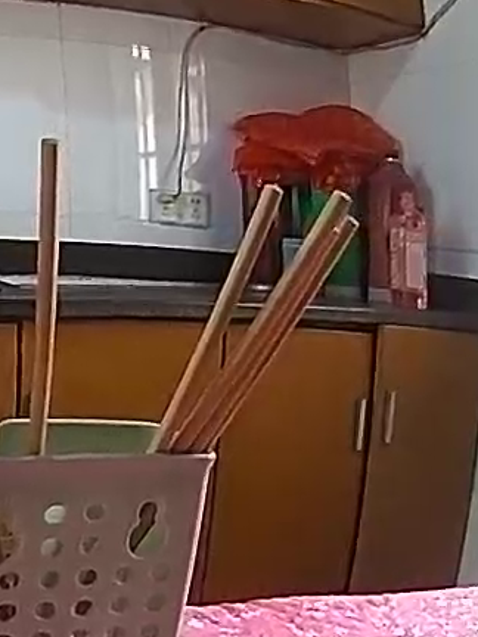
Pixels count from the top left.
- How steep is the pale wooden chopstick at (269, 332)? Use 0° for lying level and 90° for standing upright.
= 60°.
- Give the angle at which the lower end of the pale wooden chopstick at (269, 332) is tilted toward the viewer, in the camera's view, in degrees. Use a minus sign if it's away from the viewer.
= -10
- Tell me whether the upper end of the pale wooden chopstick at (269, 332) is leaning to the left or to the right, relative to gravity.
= To the right.
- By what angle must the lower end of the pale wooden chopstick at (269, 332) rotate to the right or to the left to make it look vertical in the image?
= Turn it 33° to the right.
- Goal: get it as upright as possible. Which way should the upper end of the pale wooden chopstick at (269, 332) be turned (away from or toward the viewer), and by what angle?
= Turn it 7° away from the viewer.
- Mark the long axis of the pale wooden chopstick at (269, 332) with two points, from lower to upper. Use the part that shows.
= (180, 463) and (350, 199)
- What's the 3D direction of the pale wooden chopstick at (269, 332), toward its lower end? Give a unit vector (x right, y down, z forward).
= x=-0.55, y=0.81, z=0.18
